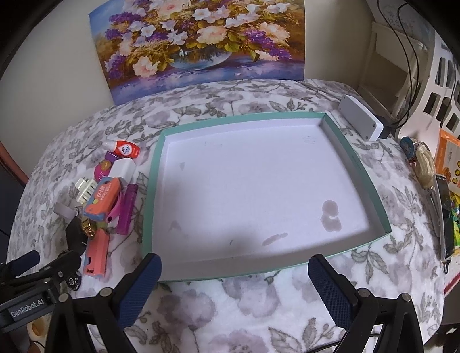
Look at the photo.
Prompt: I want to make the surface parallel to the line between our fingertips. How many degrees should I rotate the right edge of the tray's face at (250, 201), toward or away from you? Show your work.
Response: Normal (right, down, forward): [-0.09, -0.59, -0.80]
Line between the fingertips: [1.00, 0.00, -0.02]
Result: Turn it away from me by 5°

